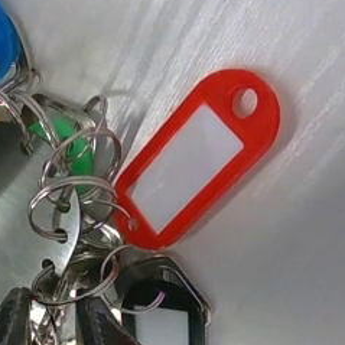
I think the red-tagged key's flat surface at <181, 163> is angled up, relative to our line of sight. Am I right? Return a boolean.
False
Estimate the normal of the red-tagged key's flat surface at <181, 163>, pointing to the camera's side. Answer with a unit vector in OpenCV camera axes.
(-0.24, 0.26, -0.93)
